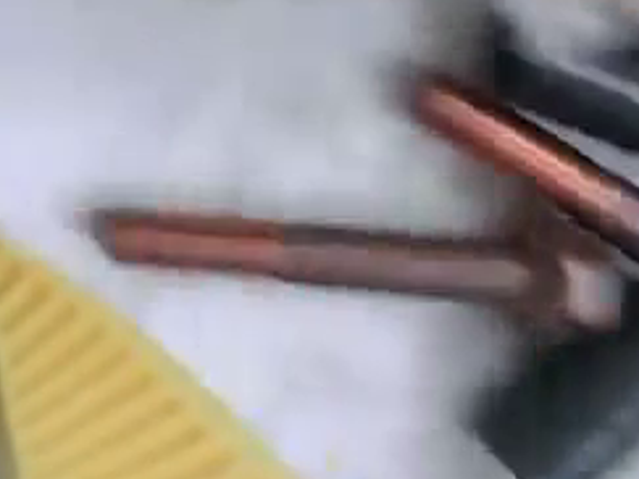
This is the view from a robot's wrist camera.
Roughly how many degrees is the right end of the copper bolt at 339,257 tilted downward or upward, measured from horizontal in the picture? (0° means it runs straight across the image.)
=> Down by 6 degrees
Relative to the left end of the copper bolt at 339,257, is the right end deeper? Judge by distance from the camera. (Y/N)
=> Y
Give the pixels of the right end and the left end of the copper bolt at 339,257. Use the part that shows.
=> 619,287 and 94,231
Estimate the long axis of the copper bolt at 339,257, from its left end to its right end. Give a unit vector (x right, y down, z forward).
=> (0.95, 0.08, 0.30)
